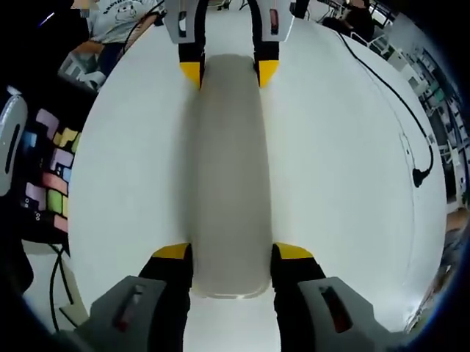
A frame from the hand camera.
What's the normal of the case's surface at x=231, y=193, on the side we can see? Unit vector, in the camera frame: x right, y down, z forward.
(0.01, -0.25, -0.97)
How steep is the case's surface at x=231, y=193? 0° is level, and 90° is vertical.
0 degrees
